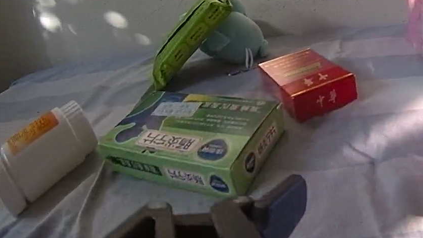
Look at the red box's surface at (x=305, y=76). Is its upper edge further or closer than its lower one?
Further.
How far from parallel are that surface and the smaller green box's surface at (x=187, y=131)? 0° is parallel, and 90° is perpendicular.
4°.
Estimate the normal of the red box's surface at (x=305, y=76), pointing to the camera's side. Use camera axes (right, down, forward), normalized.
[-0.30, -0.84, -0.45]
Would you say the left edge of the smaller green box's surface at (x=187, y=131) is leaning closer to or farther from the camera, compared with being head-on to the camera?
Farther.
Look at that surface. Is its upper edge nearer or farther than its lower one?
Farther.
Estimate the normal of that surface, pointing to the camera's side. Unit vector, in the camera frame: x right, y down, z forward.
[-0.25, -0.84, -0.49]
